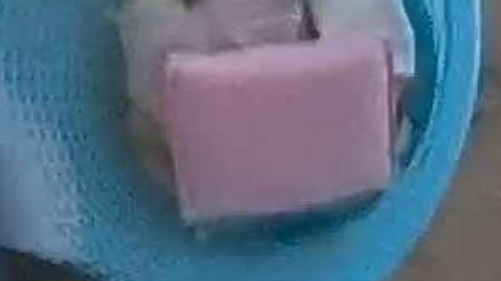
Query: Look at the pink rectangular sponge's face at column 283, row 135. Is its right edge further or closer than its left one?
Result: further
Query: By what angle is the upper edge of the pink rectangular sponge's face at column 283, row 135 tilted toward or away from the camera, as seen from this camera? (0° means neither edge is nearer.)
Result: toward by 35°
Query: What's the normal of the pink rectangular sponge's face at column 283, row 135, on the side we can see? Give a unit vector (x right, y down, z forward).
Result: [0.16, 0.57, -0.80]
